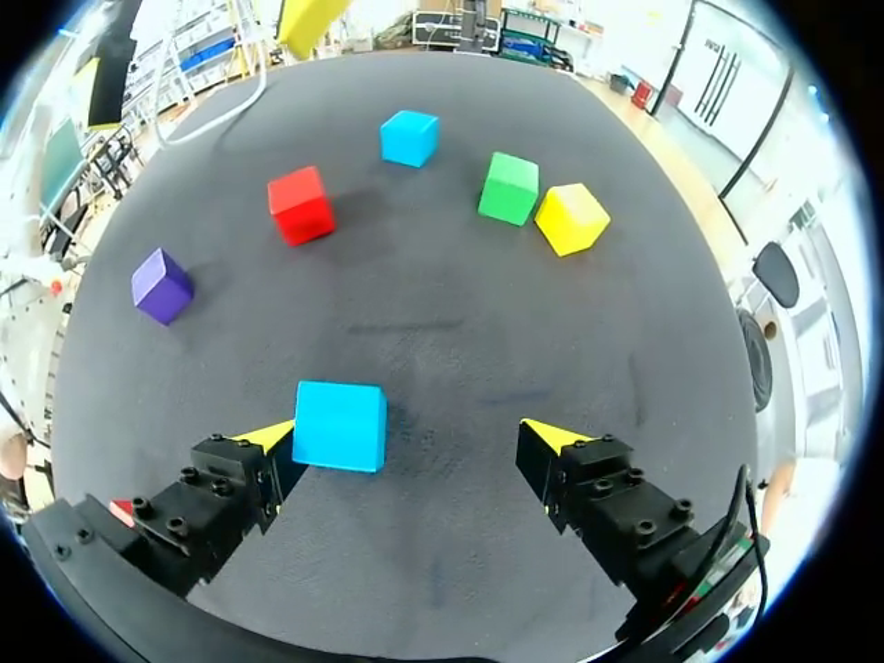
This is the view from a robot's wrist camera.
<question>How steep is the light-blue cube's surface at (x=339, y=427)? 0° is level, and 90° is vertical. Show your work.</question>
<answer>Normal (right, down, forward): [0.12, -0.35, -0.93]
Up: [0.09, -0.36, -0.93]
Result: 2 degrees</answer>
